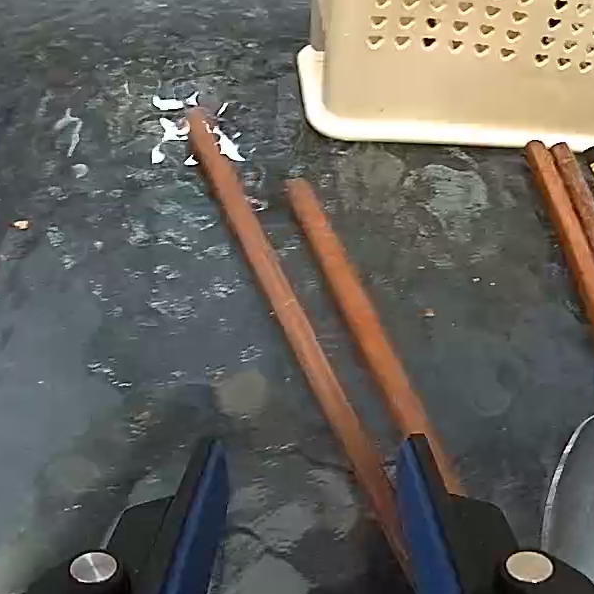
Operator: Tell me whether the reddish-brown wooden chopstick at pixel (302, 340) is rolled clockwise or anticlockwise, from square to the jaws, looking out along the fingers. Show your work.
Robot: Ends: upper (189, 110); lower (418, 567)
Axis, lower to upper (right, down, forward): [-0.40, -0.77, 0.50]
Fingers: [0.02, -0.27, 0.96]
Result: anticlockwise
